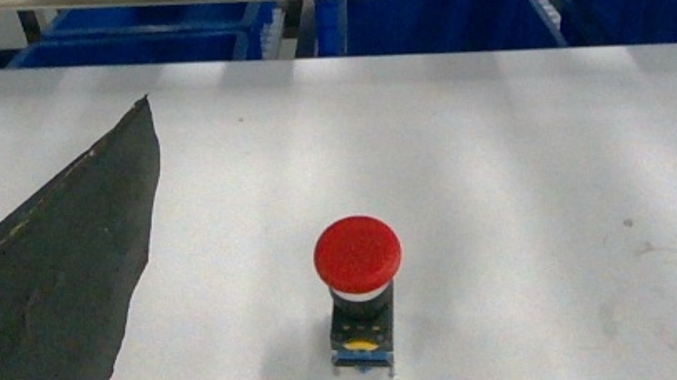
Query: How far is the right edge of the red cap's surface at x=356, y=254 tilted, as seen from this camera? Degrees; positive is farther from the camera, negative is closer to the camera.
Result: -1
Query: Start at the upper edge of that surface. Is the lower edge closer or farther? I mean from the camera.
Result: Closer.
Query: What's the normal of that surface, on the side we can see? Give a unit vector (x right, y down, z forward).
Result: (-0.03, -0.66, -0.75)
